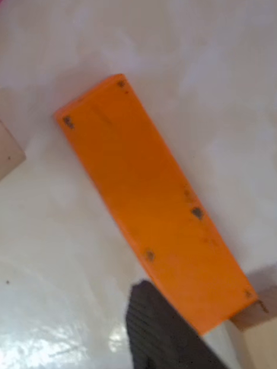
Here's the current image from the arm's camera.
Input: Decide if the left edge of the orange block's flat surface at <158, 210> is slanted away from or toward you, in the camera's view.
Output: toward
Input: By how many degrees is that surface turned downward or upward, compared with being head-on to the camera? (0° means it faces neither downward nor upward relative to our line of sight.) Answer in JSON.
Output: {"direction": "down", "degrees": 16}
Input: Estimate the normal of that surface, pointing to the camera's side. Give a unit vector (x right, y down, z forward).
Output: [0.30, 0.21, -0.93]
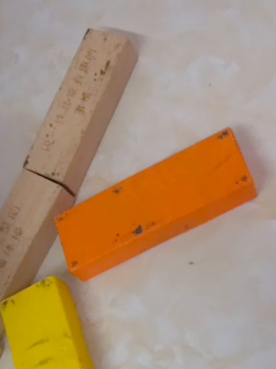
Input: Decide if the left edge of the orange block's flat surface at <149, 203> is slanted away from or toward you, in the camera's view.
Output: away
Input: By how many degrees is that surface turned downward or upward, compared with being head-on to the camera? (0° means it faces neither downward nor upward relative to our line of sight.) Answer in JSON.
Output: {"direction": "up", "degrees": 27}
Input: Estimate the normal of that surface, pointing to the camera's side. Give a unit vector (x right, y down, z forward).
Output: [-0.35, -0.45, -0.82]
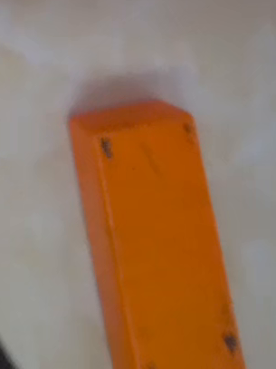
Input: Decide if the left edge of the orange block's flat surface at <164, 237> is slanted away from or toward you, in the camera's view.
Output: toward
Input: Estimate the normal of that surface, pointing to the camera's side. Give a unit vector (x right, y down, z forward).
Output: [0.52, 0.31, -0.80]
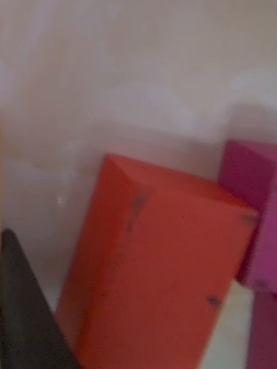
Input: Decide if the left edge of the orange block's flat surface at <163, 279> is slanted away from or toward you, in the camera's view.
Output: toward
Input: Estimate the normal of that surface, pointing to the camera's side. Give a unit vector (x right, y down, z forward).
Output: [0.41, 0.43, -0.80]
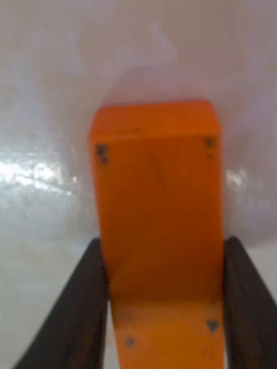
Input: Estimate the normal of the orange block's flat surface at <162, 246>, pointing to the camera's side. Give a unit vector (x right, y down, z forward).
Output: [-0.02, 0.55, -0.83]
